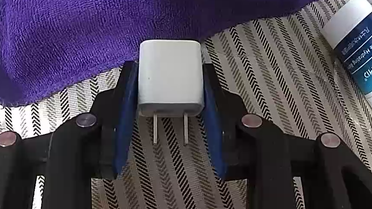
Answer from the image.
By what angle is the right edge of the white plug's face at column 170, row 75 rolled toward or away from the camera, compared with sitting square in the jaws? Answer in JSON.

{"direction": "toward", "degrees": 1}

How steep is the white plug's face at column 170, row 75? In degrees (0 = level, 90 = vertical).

4 deg

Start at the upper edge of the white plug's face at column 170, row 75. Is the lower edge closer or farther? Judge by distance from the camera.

closer

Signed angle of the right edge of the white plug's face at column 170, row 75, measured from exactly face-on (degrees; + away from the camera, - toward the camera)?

0

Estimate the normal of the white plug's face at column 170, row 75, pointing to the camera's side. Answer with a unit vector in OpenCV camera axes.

x=0.05, y=-0.23, z=-0.97

